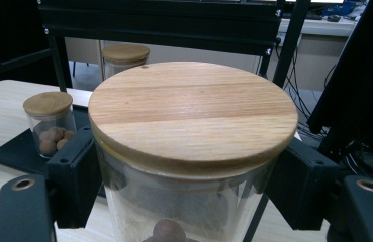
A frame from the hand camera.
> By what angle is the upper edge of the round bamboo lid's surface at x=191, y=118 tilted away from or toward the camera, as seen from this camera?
55° away from the camera
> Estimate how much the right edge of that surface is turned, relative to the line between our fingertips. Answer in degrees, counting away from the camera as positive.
0
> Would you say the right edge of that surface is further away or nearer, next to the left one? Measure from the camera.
further away
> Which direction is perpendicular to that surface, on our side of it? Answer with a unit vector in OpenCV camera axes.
x=0.08, y=-0.81, z=-0.58
